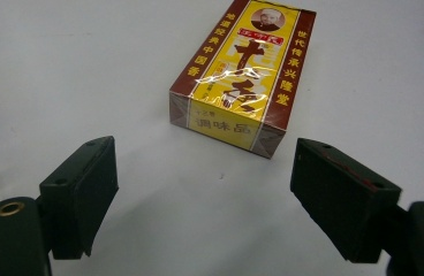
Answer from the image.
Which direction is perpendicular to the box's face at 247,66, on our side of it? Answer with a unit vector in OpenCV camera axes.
x=0.12, y=-0.60, z=-0.79
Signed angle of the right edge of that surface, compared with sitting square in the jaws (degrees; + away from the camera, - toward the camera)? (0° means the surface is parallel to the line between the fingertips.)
1
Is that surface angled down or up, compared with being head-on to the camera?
Up
